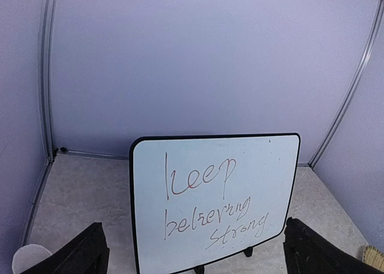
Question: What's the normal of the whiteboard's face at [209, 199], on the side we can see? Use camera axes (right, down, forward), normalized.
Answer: (0.45, 0.16, -0.88)

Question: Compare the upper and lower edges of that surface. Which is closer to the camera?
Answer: Upper.

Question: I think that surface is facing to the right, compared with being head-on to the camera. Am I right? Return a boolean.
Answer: True

